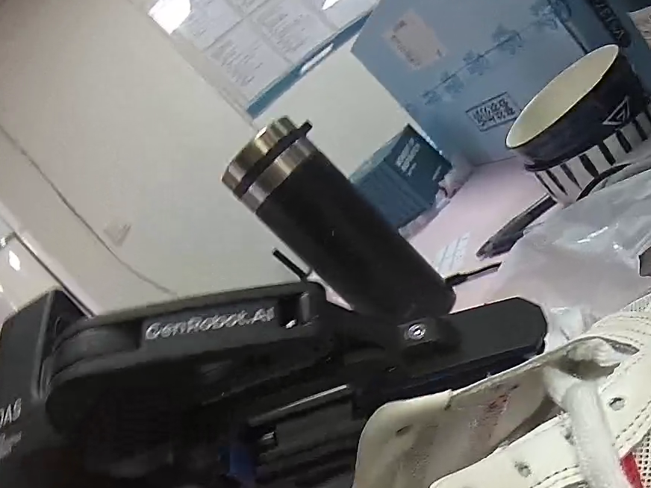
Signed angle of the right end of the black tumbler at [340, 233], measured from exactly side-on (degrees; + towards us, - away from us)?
-3

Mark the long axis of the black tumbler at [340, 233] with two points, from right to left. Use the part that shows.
[434, 325] and [249, 142]

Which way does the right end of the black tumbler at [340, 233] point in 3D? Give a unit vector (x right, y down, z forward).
(0.72, 0.69, 0.04)

